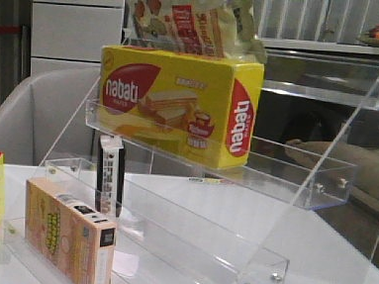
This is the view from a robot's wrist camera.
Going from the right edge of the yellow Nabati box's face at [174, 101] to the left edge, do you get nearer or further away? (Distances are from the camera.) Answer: further away
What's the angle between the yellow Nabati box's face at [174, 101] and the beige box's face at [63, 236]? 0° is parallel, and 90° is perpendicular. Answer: 3°
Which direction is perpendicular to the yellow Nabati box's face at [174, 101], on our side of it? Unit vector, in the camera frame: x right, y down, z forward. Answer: [-0.72, 0.10, -0.69]
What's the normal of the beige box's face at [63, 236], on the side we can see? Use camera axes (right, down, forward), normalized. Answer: [-0.72, 0.05, -0.69]
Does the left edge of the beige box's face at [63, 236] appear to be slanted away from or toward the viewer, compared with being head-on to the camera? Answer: away
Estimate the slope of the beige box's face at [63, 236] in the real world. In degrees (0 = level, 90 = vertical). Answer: 90°
